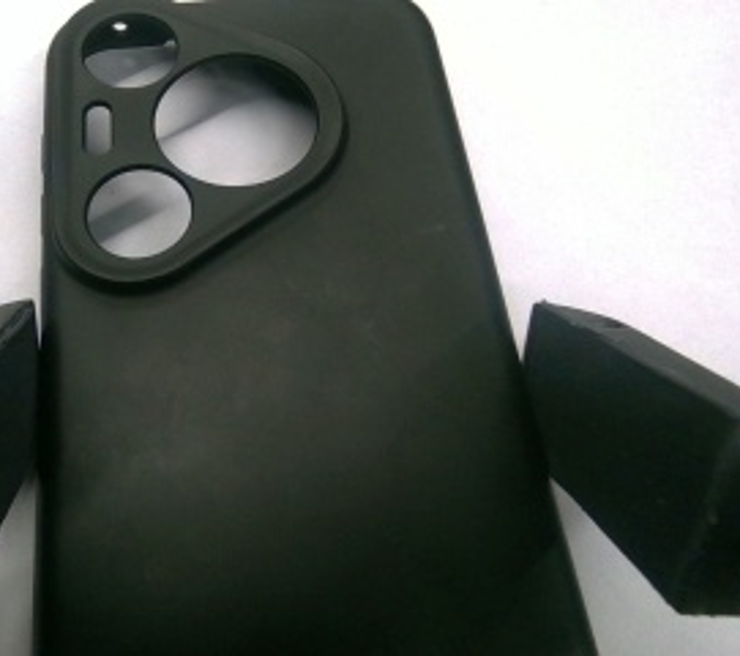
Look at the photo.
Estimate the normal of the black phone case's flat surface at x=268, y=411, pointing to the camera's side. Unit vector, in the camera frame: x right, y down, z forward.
(0.20, -0.30, -0.93)

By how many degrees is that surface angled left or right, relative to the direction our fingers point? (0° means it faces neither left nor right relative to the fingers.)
2 degrees left.

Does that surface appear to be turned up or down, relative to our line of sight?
Up.

